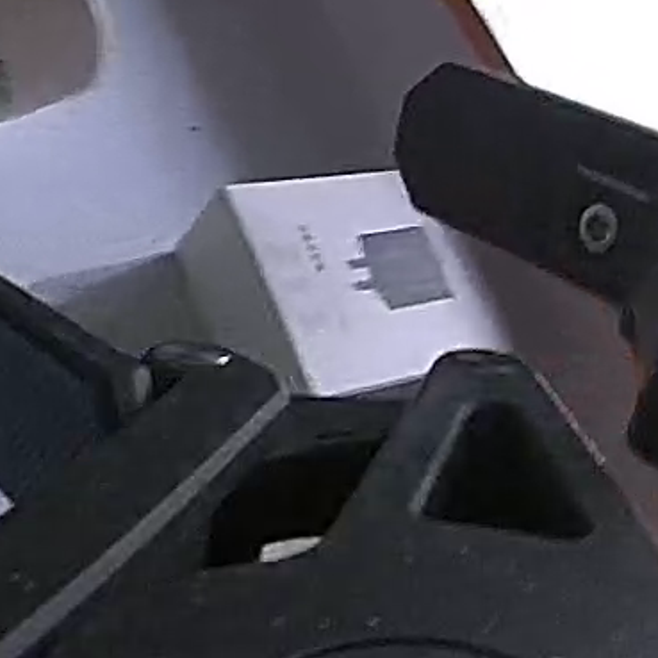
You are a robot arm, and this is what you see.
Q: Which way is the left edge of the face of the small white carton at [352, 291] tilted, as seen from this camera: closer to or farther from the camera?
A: Closer to the camera.
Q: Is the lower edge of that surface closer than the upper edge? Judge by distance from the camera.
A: Yes.
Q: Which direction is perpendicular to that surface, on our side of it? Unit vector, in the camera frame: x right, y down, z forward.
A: x=0.57, y=-0.47, z=-0.67
